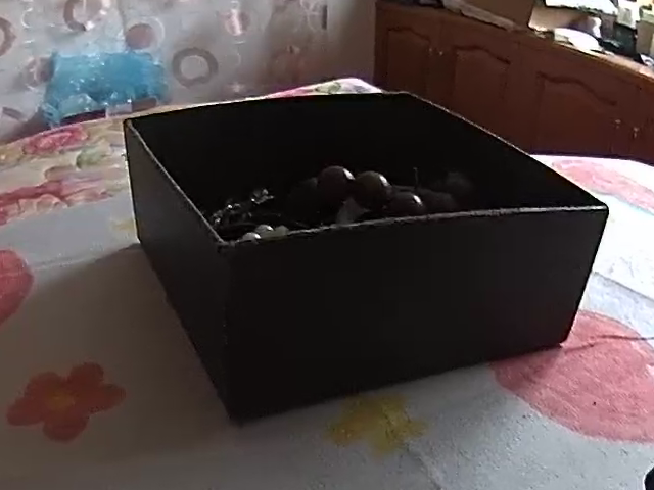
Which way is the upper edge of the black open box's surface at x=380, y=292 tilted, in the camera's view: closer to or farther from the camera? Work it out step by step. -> Normal (right, down, forward): (0.42, 0.44, -0.79)
Result: Closer.
